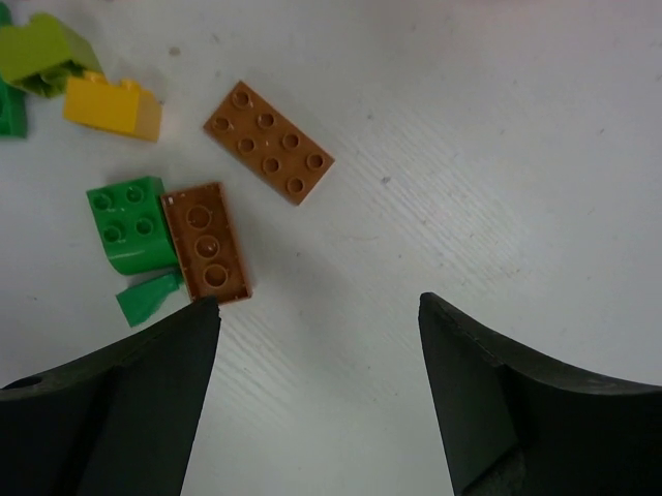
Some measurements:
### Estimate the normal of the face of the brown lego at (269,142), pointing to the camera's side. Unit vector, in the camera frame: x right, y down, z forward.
x=0.02, y=0.16, z=-0.99

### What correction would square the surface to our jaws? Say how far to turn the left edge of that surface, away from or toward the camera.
Turn it 2° away from the camera.

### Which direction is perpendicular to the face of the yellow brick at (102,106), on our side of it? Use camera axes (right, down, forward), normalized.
x=0.07, y=0.13, z=-0.99

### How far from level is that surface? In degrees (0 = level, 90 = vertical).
1°.

